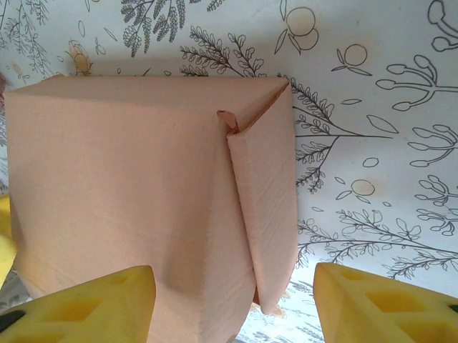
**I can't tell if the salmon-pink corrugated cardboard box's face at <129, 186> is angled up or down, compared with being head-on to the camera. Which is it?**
Down

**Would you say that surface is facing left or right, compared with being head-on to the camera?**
Left

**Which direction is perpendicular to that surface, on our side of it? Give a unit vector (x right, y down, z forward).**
[-0.55, 0.18, -0.82]

